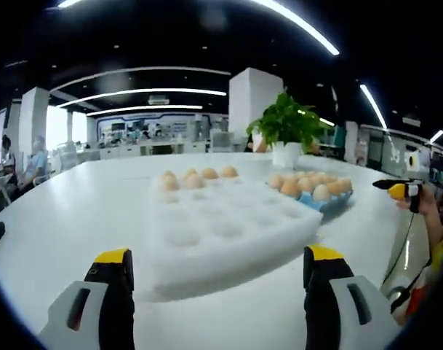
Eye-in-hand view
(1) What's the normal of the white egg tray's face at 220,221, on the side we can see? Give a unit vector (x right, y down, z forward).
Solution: (0.02, -0.96, -0.28)
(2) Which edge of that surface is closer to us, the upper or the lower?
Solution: The lower edge
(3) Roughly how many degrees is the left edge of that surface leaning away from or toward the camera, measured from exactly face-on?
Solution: Toward the camera by 2 degrees
